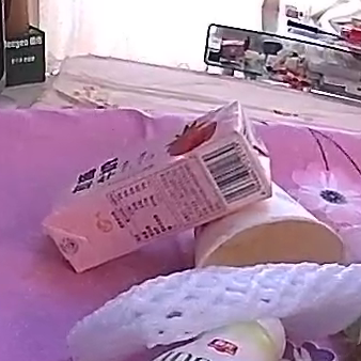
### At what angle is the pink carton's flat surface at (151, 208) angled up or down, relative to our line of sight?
Down by 29 deg

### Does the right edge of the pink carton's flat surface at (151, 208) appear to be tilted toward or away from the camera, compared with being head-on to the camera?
Toward the camera

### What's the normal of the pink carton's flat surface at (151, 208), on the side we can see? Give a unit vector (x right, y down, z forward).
x=-0.11, y=0.44, z=-0.89

